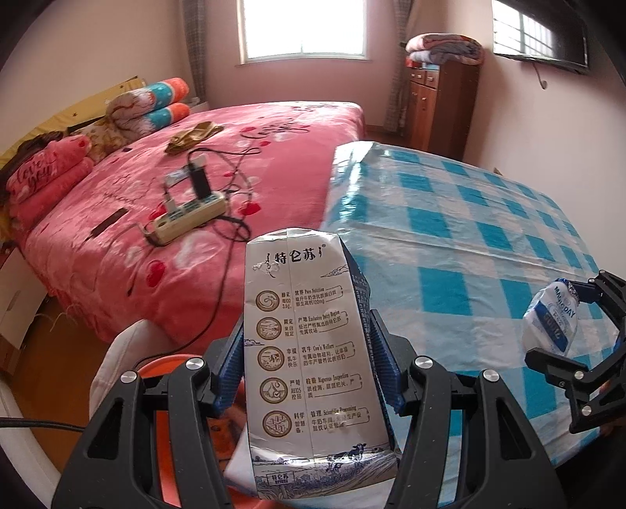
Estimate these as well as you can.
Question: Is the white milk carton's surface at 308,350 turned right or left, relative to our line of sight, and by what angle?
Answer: left by 5°

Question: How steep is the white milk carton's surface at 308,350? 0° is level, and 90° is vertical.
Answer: 8°

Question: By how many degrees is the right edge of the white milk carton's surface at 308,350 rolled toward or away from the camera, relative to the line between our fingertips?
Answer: toward by 6°

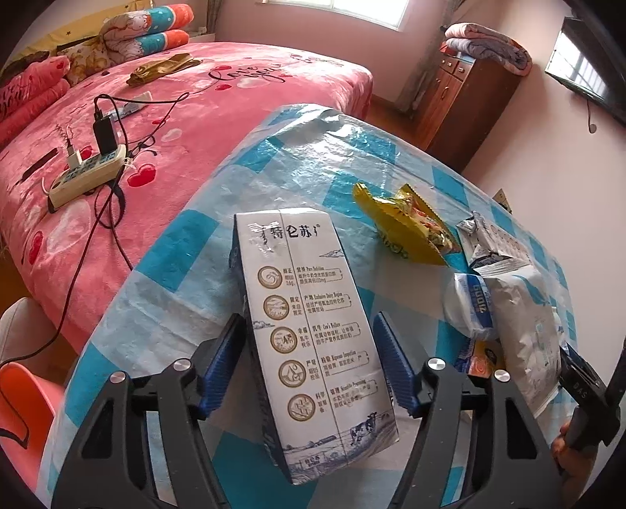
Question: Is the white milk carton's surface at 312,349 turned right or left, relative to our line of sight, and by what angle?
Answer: right by 19°

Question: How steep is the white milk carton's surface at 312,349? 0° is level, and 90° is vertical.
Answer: 4°

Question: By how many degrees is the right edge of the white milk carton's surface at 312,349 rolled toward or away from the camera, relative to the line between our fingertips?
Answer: away by 17°

